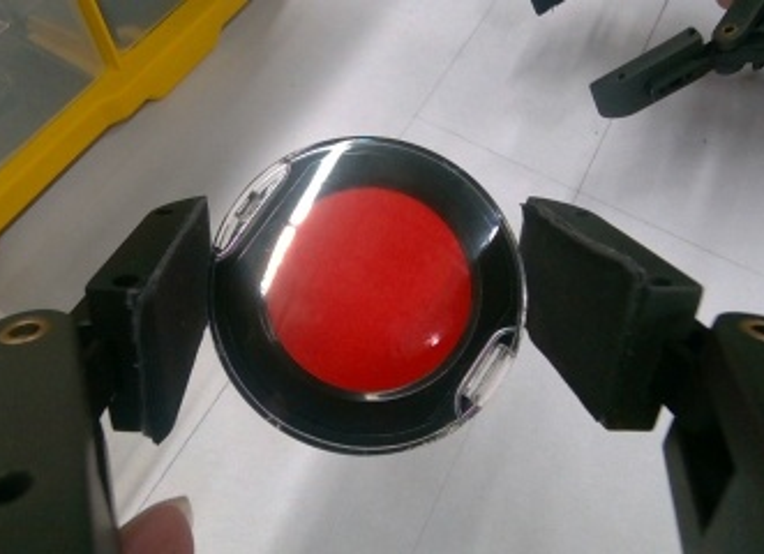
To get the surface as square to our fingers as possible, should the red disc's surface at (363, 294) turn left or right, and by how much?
turn it 2° left
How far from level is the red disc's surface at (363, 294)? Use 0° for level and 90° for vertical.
19°
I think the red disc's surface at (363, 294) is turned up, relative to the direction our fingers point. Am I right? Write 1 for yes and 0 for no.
1
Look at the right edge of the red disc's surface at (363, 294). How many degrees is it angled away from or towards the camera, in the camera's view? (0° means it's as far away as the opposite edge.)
5° away from the camera
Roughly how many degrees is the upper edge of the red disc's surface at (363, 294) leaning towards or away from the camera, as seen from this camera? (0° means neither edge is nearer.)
6° away from the camera
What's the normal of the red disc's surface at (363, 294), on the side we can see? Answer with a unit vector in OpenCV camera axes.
(0.12, -0.14, -0.98)
